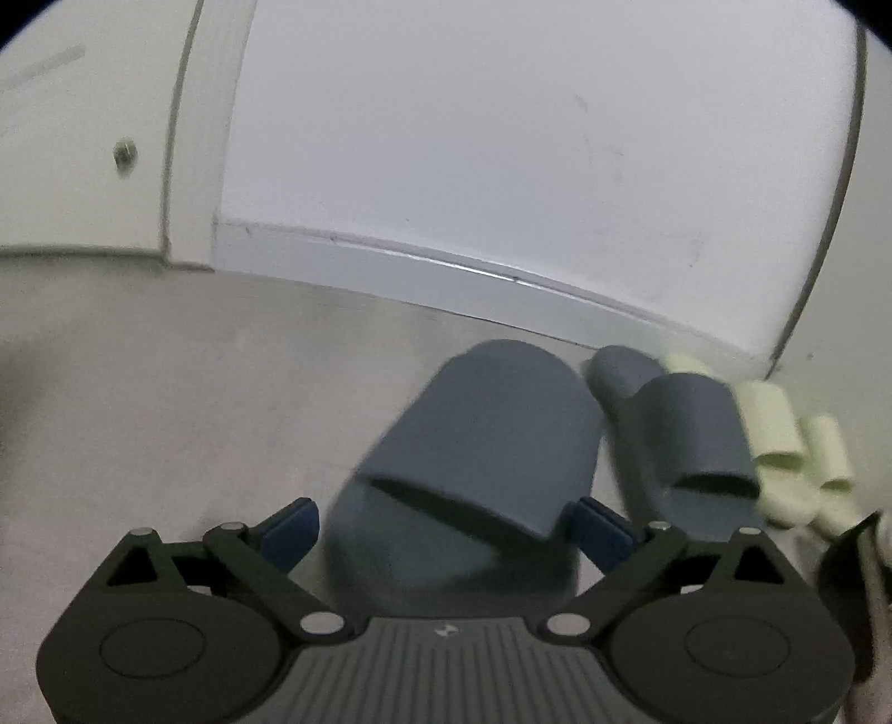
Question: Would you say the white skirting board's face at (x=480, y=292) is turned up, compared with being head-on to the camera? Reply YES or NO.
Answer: NO

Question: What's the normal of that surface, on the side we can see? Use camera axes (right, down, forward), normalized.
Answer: (0.01, 0.38, -0.92)

